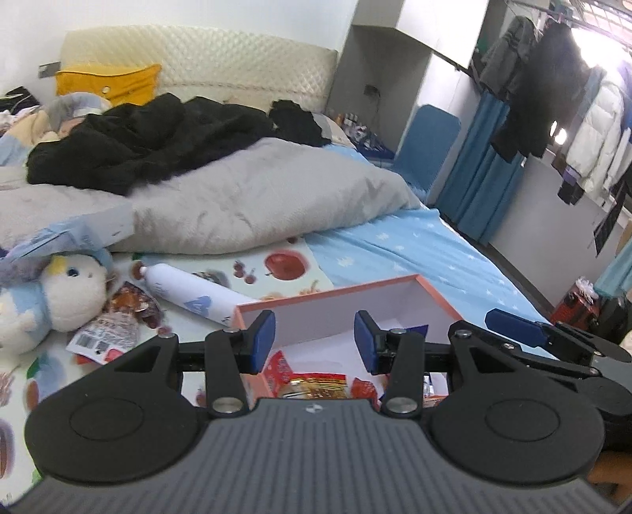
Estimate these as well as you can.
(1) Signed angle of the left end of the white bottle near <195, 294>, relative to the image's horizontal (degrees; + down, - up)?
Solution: -21
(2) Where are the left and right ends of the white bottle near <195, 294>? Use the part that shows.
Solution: <139, 271> and <253, 315>
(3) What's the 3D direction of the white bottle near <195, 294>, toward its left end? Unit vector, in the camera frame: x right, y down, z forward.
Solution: x=-0.96, y=-0.29, z=0.01
